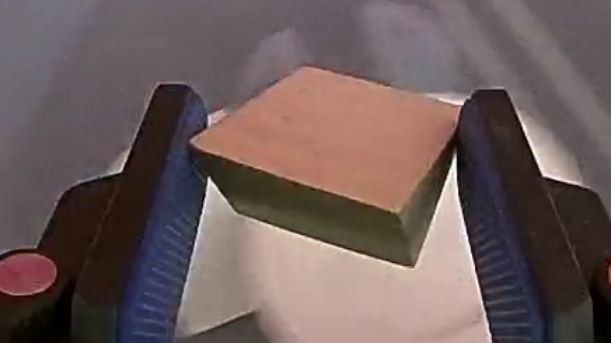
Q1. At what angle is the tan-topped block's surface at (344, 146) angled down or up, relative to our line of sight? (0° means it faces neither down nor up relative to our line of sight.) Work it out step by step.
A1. Normal (right, down, forward): x=-0.03, y=-0.67, z=-0.74
Result: 44 degrees up

